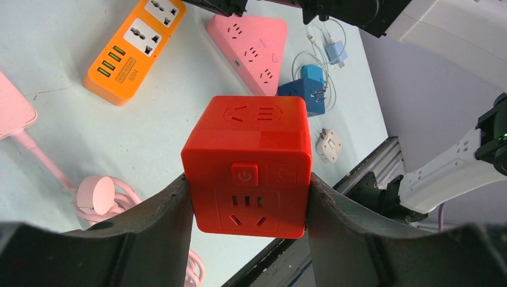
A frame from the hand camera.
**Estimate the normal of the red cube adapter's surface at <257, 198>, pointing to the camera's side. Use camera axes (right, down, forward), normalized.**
[-0.10, 0.52, -0.85]

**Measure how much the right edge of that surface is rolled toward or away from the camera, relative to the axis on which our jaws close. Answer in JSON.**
{"direction": "toward", "degrees": 5}

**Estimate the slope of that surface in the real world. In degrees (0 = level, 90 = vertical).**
57 degrees

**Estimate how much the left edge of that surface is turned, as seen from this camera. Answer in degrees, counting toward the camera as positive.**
-7

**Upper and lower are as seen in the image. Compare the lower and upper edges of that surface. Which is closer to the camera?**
Upper

